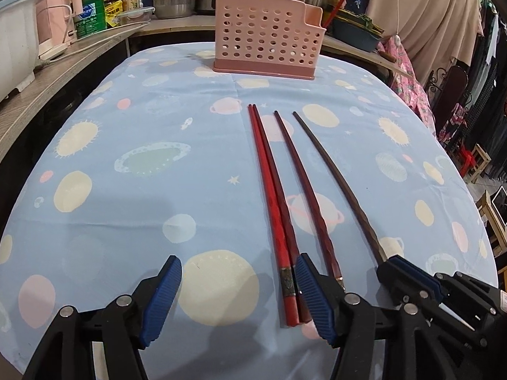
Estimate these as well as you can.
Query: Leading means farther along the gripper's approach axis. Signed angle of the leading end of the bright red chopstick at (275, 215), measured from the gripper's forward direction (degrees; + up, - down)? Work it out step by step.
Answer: Ends: upper (249, 104); lower (293, 326)
Axis, lower to upper (right, down, forward): x=-0.12, y=-0.79, z=0.60
Fingers: x=-0.08, y=-0.22, z=0.97
Result: 40
